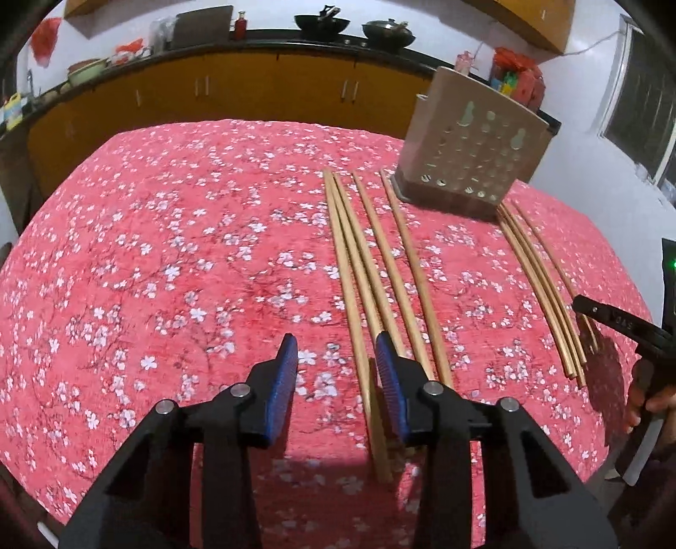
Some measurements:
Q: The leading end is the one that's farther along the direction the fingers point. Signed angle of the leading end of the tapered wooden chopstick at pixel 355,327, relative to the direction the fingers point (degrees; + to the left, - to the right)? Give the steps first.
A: Ends: upper 324,170; lower 384,483
Axis, lower to upper (right, down, forward): [-0.14, -0.79, 0.60]
Fingers: [-0.01, -0.26, 0.96]
Result: 10
